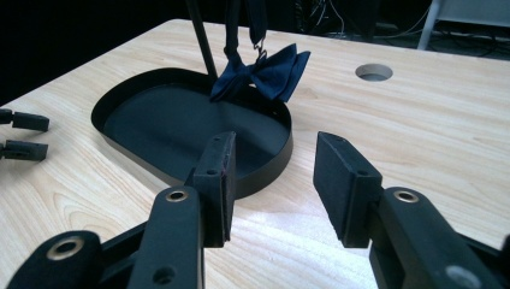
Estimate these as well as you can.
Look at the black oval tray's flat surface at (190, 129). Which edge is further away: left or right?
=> left
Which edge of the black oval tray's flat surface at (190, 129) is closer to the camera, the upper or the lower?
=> lower
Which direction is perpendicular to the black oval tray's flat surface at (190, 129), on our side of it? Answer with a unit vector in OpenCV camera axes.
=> [-0.16, -0.69, -0.70]
